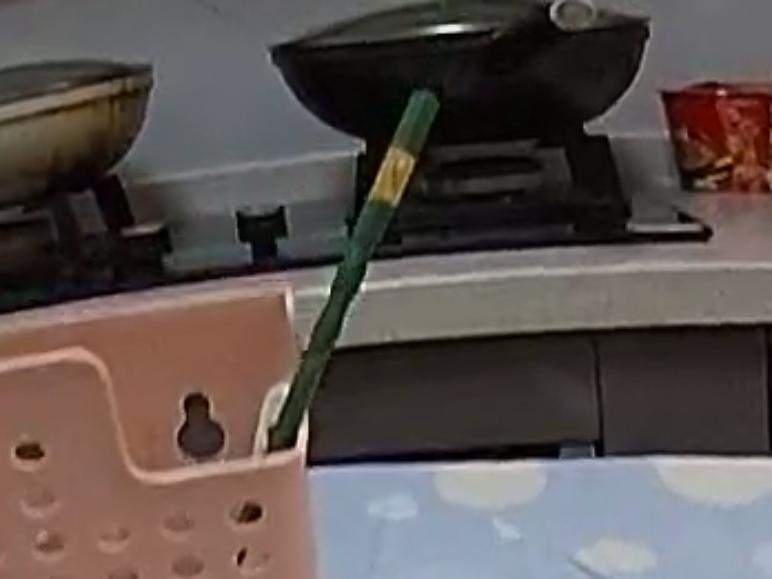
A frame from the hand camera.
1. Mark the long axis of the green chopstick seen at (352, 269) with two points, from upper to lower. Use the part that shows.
(431, 87) and (274, 454)
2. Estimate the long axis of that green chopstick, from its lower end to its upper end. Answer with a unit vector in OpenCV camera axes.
x=0.38, y=-0.92, z=0.09
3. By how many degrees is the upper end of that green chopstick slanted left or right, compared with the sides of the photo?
right by 23°
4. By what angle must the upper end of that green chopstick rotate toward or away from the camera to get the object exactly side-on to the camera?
turn it toward the camera by 5°
